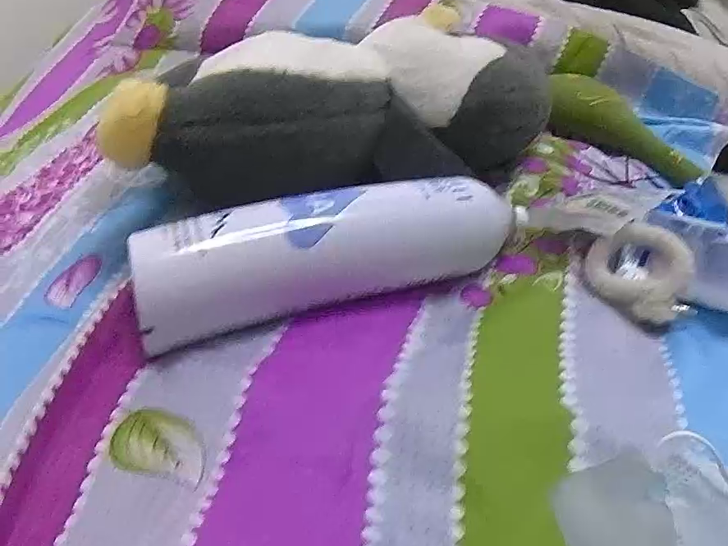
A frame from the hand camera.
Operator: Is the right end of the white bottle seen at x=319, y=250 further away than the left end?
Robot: Yes
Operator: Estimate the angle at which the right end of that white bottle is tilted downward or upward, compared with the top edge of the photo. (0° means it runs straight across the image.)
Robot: Up by 13°
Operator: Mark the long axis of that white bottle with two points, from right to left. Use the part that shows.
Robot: x=513, y=215 and x=133, y=305
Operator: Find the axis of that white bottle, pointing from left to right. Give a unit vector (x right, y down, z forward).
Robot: [0.91, -0.18, 0.37]
